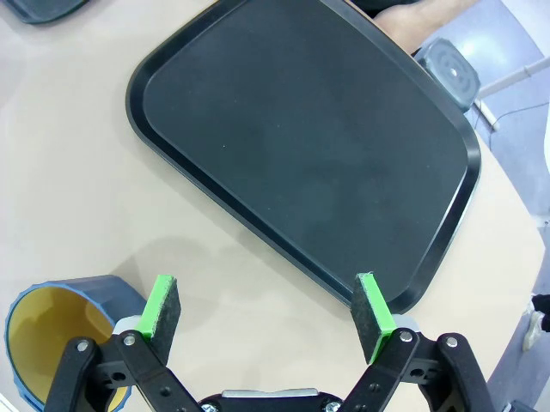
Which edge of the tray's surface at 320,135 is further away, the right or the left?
Right
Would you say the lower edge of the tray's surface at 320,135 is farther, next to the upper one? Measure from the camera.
No
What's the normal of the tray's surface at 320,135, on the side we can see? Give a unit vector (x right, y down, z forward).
[0.23, -0.10, -0.97]
